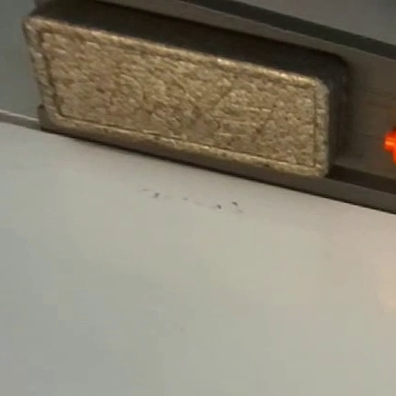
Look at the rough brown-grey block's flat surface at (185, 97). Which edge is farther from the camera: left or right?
The left edge.
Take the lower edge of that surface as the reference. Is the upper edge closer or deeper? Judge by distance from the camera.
Closer.
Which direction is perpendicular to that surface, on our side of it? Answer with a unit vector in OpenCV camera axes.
x=-0.38, y=0.51, z=-0.77
